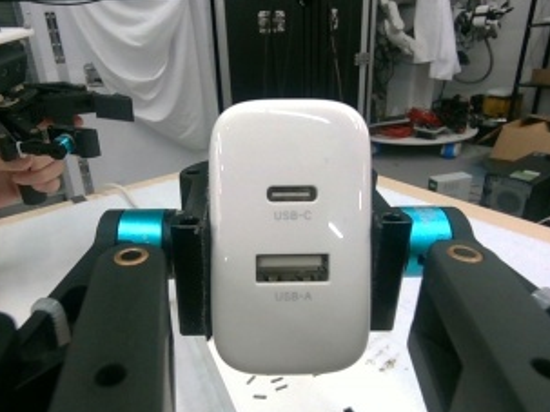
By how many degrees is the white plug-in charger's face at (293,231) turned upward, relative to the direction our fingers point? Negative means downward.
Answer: 16
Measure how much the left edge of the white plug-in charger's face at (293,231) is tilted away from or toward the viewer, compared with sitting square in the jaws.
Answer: away from the viewer by 1°
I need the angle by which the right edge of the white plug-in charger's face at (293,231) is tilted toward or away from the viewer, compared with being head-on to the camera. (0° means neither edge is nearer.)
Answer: away from the viewer by 6°
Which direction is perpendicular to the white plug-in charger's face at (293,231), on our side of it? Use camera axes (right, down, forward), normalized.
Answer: x=0.06, y=0.00, z=-1.00
